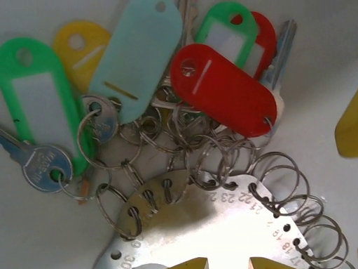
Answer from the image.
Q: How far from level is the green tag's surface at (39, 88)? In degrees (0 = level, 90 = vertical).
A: 9°
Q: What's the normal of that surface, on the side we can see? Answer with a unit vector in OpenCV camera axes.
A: (0.00, 0.06, -1.00)
